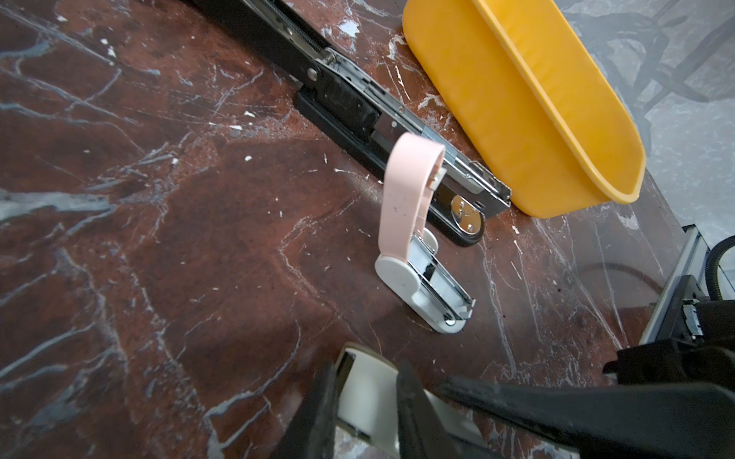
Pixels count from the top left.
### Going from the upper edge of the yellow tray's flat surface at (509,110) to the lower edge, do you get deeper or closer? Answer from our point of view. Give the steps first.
Normal (right, down, forward): x=-0.75, y=0.53, z=-0.39
Result: Deeper.

